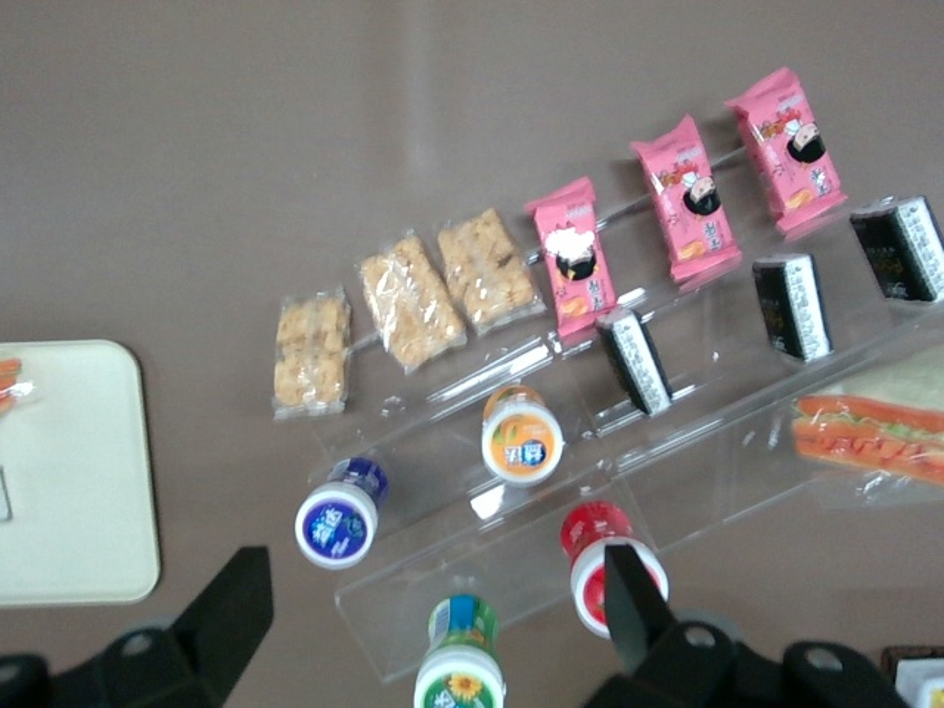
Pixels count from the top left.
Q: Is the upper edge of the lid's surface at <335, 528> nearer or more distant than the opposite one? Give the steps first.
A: Normal (right, down, forward): x=0.02, y=0.12, z=-0.99
Result: nearer
